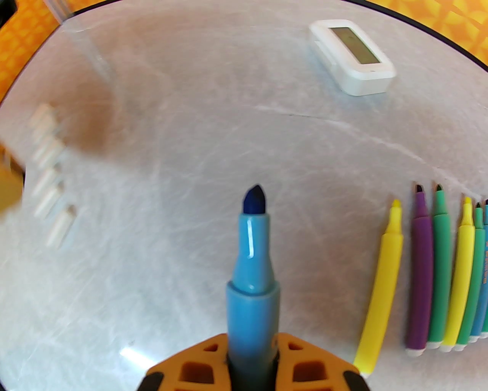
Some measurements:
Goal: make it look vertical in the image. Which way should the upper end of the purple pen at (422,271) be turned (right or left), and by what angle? Turn it left by 1 degree.
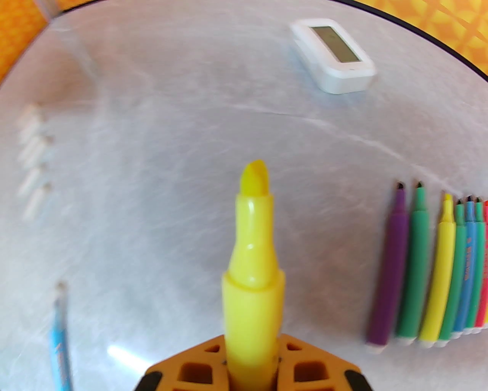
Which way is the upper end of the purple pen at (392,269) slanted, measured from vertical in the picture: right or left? Right.
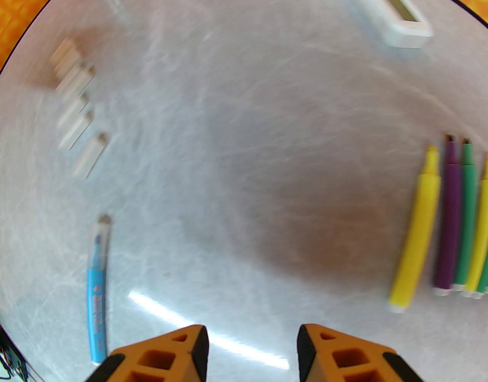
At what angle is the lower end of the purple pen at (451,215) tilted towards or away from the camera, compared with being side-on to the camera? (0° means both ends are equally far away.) Towards the camera by 7 degrees.
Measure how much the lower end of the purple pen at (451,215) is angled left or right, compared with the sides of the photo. Left by 4 degrees.
